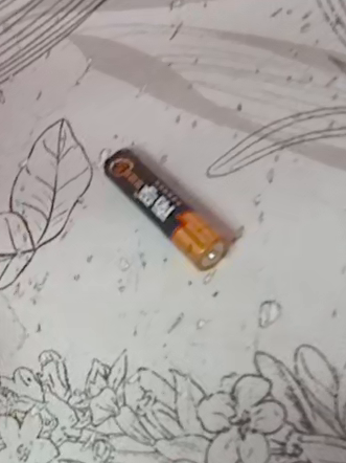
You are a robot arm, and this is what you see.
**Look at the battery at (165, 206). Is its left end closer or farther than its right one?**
farther

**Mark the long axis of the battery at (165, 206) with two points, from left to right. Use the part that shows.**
(109, 153) and (221, 260)

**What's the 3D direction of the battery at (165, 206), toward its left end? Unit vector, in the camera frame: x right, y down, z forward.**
(-0.63, -0.59, 0.51)

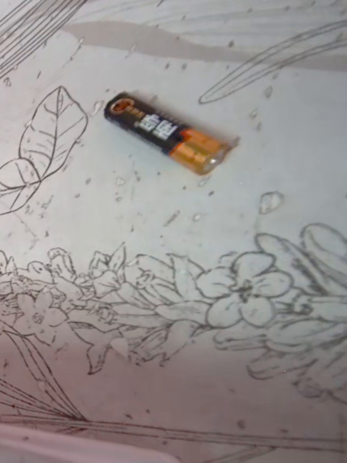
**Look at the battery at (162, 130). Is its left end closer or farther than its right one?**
farther

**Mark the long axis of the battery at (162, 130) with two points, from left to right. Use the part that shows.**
(109, 101) and (220, 162)

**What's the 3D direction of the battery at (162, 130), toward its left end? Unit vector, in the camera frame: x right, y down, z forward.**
(-0.71, -0.63, 0.31)

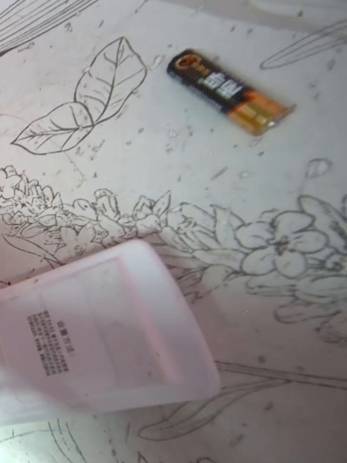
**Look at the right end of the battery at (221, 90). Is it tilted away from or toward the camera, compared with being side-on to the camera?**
toward the camera

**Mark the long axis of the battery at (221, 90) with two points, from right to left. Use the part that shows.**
(273, 127) and (175, 56)

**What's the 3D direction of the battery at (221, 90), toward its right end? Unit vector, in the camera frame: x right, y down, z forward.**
(0.60, 0.79, -0.17)

